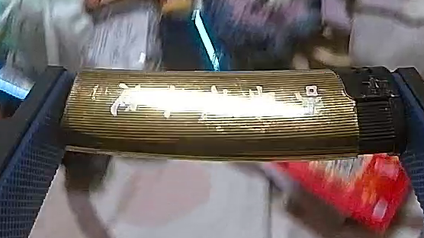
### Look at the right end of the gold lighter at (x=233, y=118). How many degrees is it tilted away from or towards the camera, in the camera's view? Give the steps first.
Ends: right (x=403, y=111); left (x=62, y=109)
Axis, left to right (right, down, forward): (1.00, 0.01, -0.09)
Result: Towards the camera by 3 deg

